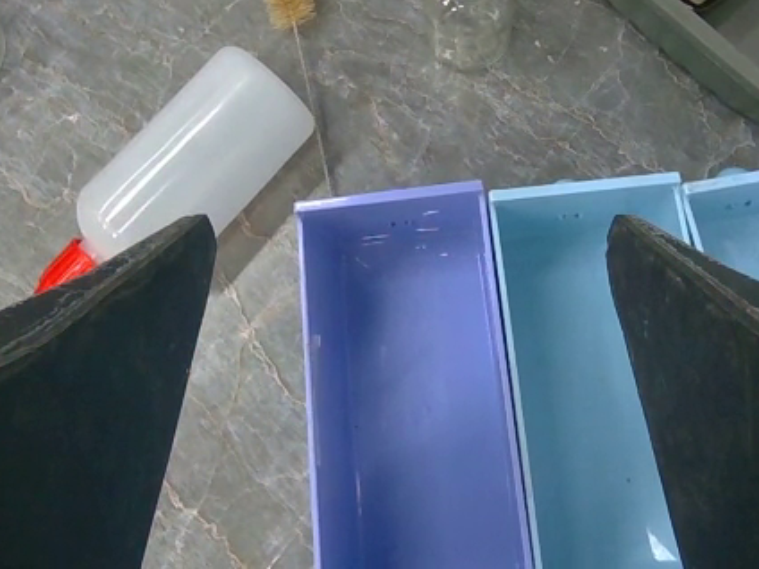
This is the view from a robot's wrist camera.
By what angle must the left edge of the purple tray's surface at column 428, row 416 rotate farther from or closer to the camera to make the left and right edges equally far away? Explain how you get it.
Normal (right, down, forward): x=-0.10, y=-0.10, z=-0.99
Result: turn it 2° closer to the camera

